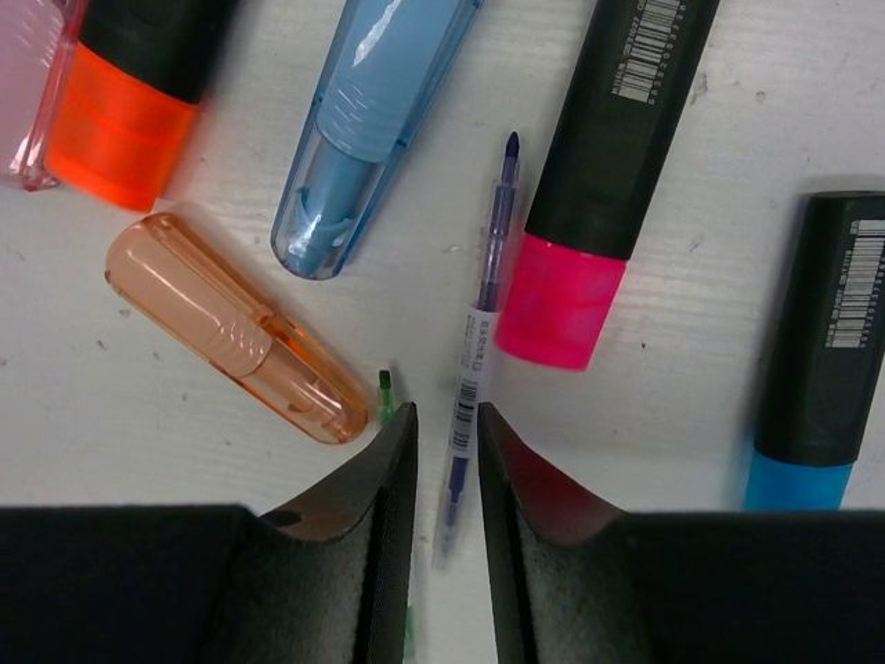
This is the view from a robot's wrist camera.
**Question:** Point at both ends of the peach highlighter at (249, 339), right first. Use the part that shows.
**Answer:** (360, 434) and (124, 230)

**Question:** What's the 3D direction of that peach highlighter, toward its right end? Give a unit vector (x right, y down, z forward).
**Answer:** [0.68, 0.68, 0.27]

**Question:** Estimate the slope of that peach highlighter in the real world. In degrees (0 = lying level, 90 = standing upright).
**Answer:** 2°.

